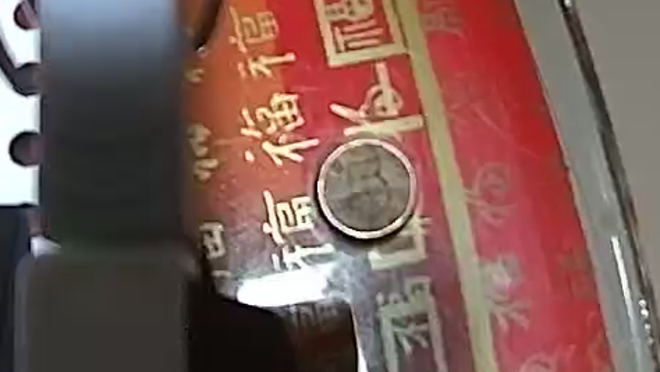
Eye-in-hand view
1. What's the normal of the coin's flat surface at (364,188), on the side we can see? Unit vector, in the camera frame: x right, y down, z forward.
x=0.09, y=-0.21, z=-0.97
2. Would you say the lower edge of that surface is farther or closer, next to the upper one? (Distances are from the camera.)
closer
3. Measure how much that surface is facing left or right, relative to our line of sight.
8 degrees right
